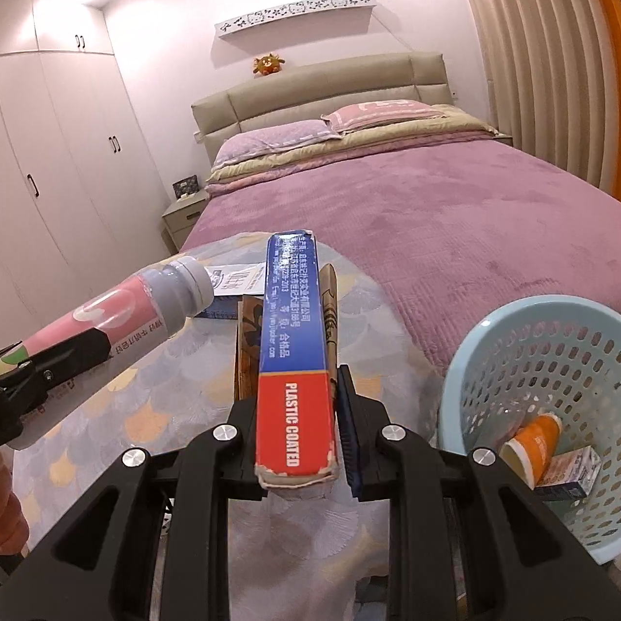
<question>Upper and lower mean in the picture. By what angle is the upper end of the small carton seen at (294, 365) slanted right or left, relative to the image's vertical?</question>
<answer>0°</answer>
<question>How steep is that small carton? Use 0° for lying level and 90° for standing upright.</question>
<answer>9°</answer>
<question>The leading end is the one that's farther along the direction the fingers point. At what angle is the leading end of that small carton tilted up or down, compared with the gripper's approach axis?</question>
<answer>Up by 35°</answer>
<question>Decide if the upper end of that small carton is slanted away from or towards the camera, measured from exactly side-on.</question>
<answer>Away</answer>
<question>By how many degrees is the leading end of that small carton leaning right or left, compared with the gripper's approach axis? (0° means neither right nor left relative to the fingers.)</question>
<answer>Left by 2°</answer>
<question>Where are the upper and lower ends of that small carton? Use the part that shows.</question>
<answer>(295, 230) and (294, 498)</answer>
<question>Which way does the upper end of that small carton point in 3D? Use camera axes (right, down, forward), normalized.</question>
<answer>x=-0.03, y=-0.77, z=0.64</answer>
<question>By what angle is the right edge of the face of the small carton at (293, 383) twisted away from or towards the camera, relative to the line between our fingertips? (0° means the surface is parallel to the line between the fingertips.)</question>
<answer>Away by 1°</answer>
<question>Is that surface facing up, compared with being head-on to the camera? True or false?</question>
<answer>True</answer>
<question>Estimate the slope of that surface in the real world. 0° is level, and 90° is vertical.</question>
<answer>18°</answer>
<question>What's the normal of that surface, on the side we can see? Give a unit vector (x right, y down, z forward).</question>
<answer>x=0.02, y=-0.64, z=-0.77</answer>
